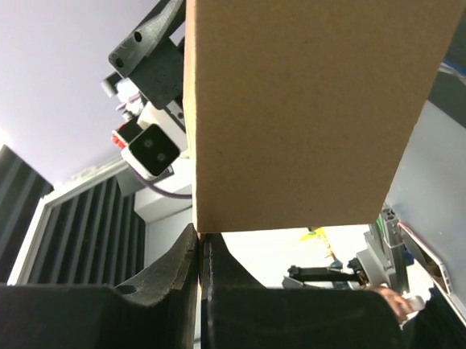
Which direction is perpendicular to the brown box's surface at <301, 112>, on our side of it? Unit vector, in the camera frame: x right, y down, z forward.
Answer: [0.04, 0.50, -0.86]
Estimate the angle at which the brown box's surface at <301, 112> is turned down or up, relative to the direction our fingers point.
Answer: up by 17 degrees
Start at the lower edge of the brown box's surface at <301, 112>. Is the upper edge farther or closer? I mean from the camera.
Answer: closer
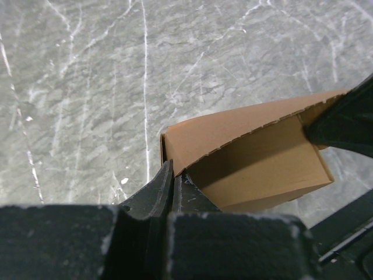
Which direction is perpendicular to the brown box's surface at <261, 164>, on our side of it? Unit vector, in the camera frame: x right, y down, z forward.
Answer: [0.05, -0.32, -0.95]
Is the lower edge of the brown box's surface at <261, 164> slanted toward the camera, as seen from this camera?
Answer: yes
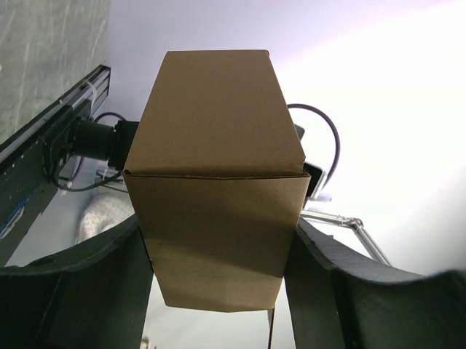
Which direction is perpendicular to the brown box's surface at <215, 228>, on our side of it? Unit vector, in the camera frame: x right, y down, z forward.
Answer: [0.02, 0.66, -0.75]
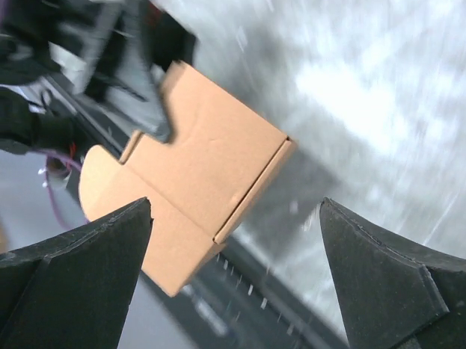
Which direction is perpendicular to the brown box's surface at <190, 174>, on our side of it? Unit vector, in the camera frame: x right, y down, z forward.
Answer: [-0.31, 0.00, -0.95]
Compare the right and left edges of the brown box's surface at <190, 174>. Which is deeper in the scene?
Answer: left
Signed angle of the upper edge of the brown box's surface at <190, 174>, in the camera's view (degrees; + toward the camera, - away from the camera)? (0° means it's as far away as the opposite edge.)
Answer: 0
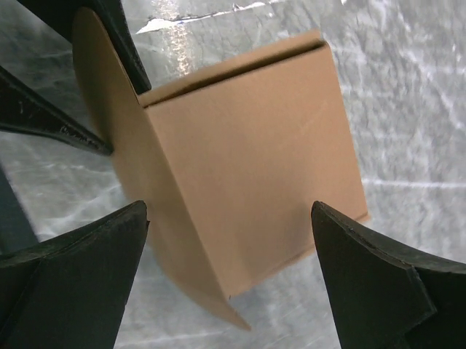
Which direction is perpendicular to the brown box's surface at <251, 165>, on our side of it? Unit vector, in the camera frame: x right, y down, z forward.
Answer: [0.38, 0.14, -0.92]
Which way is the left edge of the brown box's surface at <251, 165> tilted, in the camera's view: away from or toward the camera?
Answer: toward
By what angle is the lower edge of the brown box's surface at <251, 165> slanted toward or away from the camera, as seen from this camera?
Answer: away by 7 degrees
